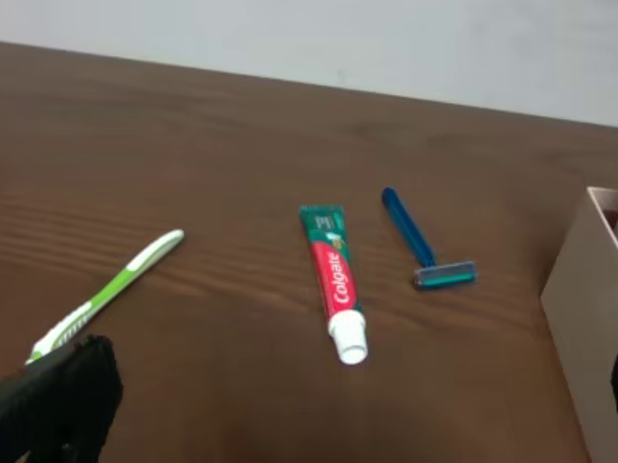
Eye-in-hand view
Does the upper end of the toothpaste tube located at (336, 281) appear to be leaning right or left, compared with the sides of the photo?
Left.
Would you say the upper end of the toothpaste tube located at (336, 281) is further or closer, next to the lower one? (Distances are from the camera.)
Further.
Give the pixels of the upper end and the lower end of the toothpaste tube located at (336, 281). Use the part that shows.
(319, 203) and (354, 364)
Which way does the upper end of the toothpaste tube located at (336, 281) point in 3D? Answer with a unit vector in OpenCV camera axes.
x=-0.11, y=-0.62, z=0.77
